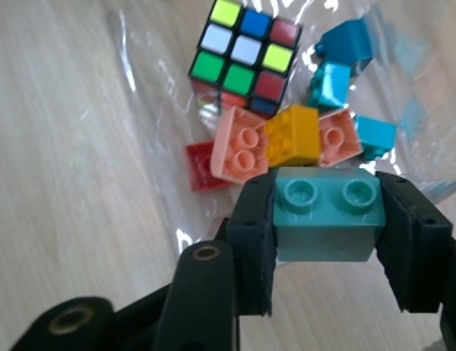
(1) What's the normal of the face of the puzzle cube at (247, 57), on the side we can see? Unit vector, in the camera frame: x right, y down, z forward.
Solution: (-0.03, -0.11, -0.99)
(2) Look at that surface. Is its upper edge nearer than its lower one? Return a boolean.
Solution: false
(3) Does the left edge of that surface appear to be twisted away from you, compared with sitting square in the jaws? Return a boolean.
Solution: false
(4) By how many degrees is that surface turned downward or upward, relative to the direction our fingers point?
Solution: upward by 24 degrees
